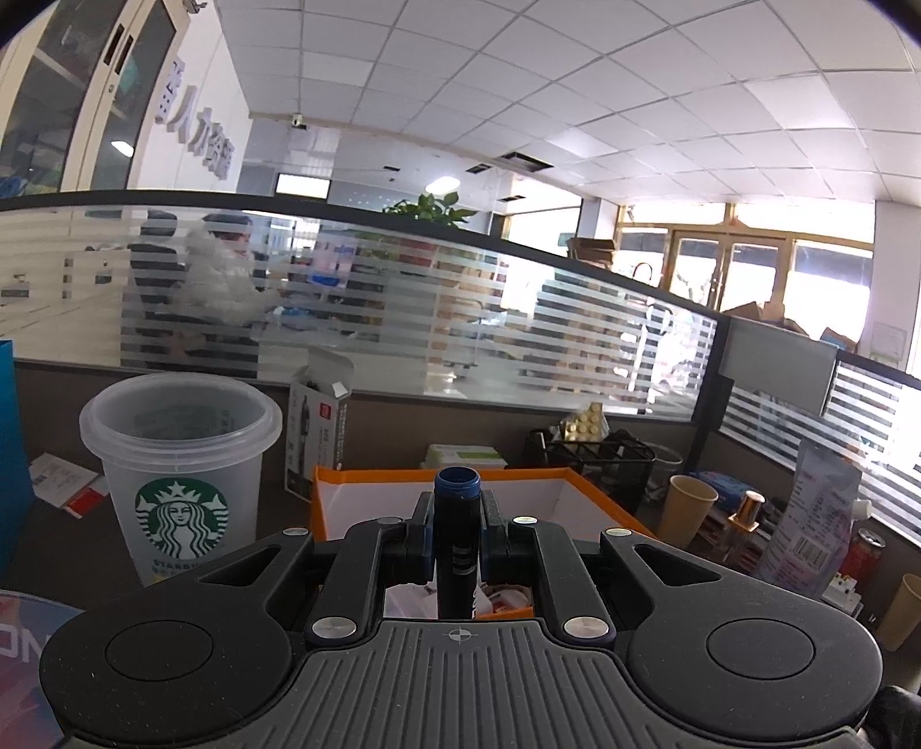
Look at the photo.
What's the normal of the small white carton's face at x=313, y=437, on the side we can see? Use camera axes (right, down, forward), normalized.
[-0.43, 0.14, -0.89]
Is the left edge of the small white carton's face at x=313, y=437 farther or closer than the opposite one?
Farther
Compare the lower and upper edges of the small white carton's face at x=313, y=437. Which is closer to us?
The upper edge
